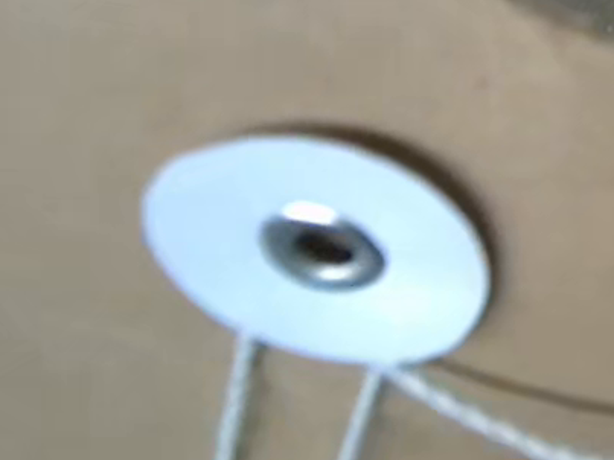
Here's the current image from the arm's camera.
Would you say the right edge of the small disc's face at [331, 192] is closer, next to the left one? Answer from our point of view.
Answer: Yes
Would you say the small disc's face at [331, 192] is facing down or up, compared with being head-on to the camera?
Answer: Down
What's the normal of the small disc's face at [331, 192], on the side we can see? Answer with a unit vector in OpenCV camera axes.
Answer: (-0.36, 0.75, -0.56)
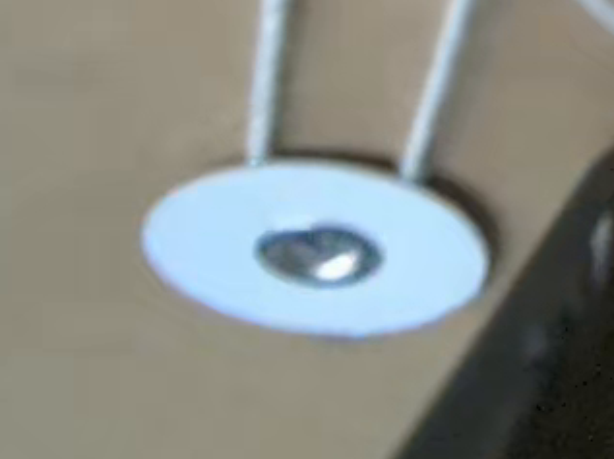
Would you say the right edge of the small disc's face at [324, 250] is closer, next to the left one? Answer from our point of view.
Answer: Yes
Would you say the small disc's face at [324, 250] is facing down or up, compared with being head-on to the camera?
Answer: Down
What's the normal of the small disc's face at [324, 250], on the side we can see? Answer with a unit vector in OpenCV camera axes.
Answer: (-0.36, 0.83, -0.41)
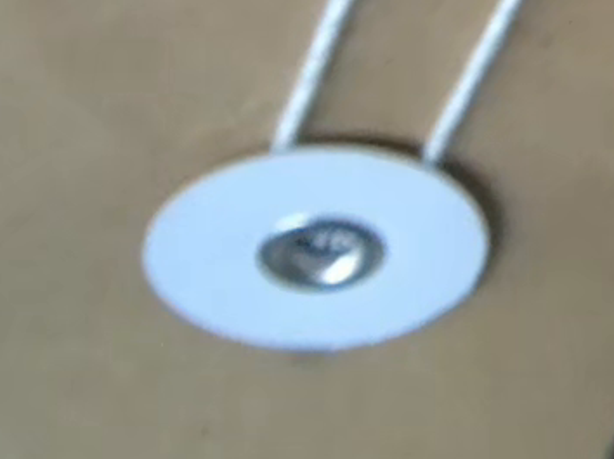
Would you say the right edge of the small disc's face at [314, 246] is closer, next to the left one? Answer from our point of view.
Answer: Yes
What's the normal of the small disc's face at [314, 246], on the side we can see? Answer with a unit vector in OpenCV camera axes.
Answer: (-0.29, 0.75, -0.59)
